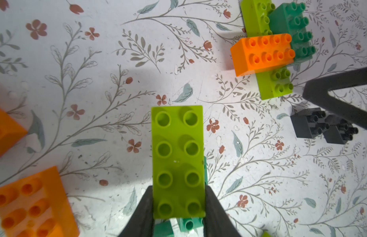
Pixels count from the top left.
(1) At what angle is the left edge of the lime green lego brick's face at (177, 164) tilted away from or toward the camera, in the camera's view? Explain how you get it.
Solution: Normal (right, down, forward): x=0.07, y=-0.05, z=-1.00
Result: toward by 1°
